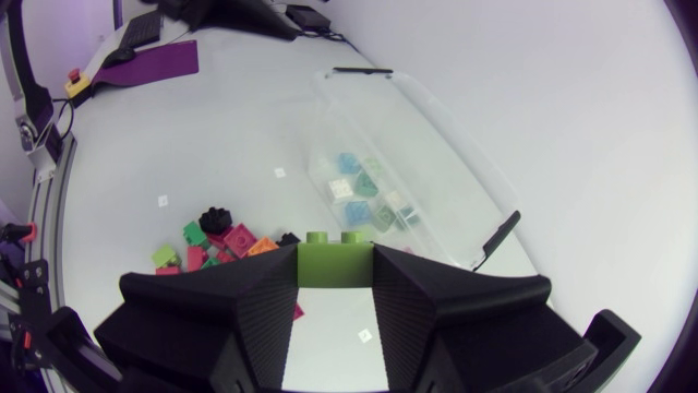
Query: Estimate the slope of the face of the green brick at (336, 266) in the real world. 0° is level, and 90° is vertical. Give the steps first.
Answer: Normal (right, down, forward): [0.05, 0.05, -1.00]
Up: [0.31, -0.55, -0.77]
Result: 40°
